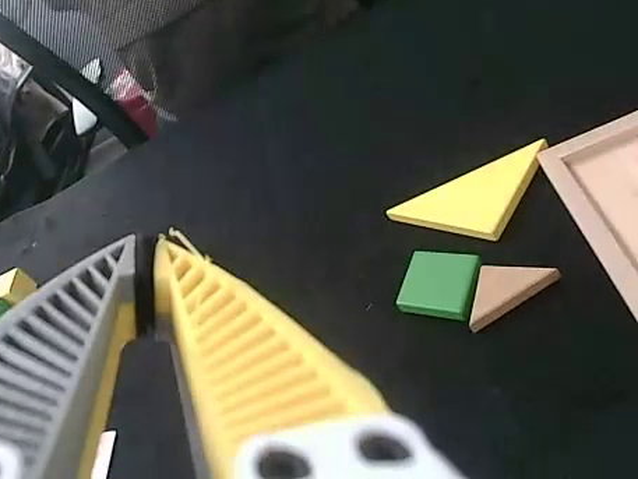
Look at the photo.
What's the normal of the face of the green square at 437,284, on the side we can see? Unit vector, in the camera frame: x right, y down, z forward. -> [-0.50, -0.59, -0.63]
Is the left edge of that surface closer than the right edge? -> no
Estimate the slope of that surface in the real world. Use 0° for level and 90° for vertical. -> 3°
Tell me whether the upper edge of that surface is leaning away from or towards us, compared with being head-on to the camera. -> away
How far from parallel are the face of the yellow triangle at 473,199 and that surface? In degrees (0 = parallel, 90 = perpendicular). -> 1°
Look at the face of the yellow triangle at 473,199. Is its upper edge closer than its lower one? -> no
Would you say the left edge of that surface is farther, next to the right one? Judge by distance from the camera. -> yes
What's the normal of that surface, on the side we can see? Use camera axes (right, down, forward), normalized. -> [-0.48, -0.60, -0.63]
